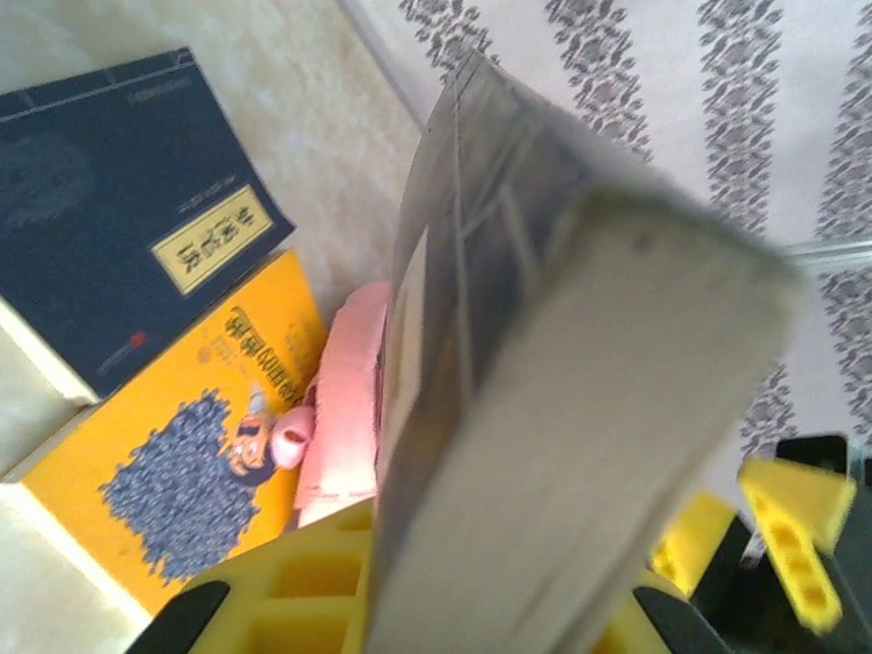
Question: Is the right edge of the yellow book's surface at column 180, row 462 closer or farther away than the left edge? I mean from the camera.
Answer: Farther away.

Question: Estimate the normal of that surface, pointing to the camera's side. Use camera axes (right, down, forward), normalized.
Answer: [0.90, -0.08, -0.43]

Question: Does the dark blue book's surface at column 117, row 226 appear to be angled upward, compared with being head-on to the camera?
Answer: Yep.

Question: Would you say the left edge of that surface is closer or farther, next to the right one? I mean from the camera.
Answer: Closer.

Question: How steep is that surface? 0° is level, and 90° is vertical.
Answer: 2°.

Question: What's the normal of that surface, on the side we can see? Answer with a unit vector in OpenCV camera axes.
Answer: [0.87, -0.18, -0.46]

